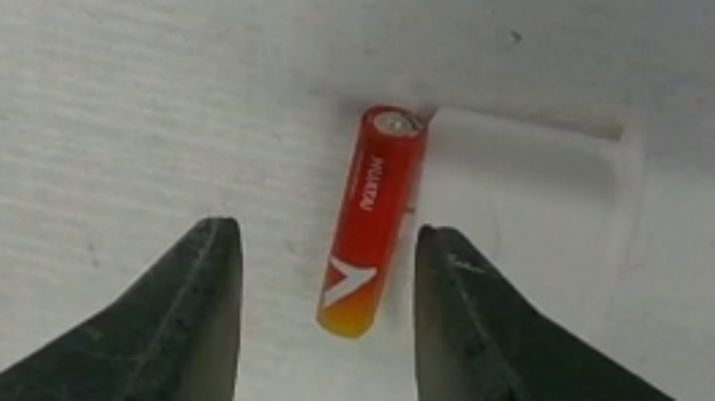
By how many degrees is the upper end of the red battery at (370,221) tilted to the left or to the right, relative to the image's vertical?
15 deg to the right

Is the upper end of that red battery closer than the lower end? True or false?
True

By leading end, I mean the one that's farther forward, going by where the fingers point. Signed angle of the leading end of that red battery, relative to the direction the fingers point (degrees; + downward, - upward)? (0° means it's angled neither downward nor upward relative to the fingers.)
-67

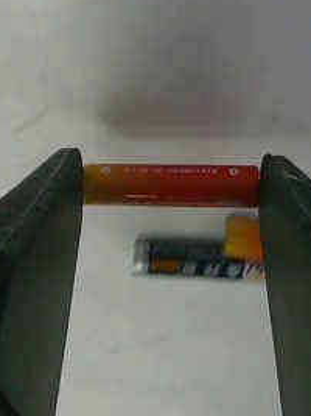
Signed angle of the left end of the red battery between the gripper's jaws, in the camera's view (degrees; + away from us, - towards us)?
4

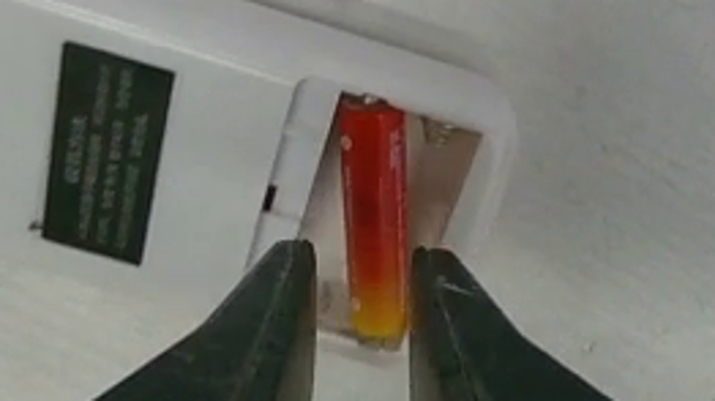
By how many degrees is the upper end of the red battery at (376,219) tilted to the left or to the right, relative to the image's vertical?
3 deg to the left

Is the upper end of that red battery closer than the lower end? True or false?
True

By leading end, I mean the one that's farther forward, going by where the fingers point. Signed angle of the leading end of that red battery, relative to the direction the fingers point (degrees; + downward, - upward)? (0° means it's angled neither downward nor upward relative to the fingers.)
-68

